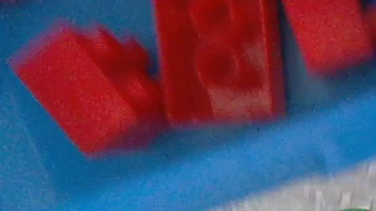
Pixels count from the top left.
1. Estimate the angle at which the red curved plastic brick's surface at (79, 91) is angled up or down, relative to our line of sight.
4° up
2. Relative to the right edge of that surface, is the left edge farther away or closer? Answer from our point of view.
farther away
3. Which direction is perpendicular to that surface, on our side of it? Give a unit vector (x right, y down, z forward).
(-0.38, -0.04, -0.92)
